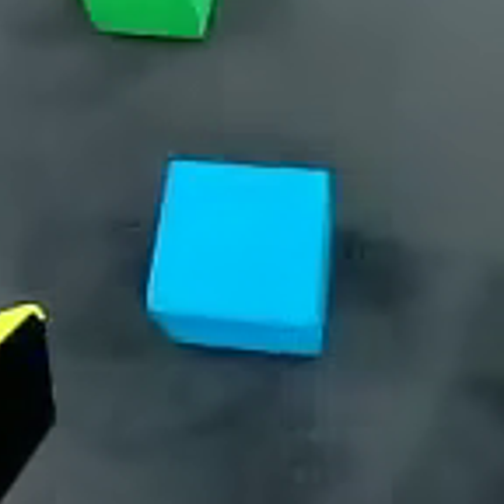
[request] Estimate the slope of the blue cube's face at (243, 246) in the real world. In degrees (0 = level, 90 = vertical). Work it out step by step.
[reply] Normal (right, down, forward): (-0.09, -0.27, -0.96)
Up: (-0.10, -0.31, -0.94)
Result: 3 degrees
